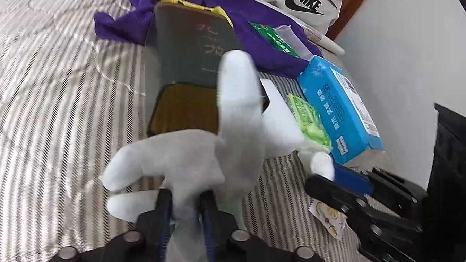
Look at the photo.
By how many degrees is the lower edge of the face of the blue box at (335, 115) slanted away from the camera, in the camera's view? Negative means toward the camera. -6
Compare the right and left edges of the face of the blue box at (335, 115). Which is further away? left
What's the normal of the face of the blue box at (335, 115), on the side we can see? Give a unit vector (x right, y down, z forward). x=-0.88, y=-0.04, z=-0.48
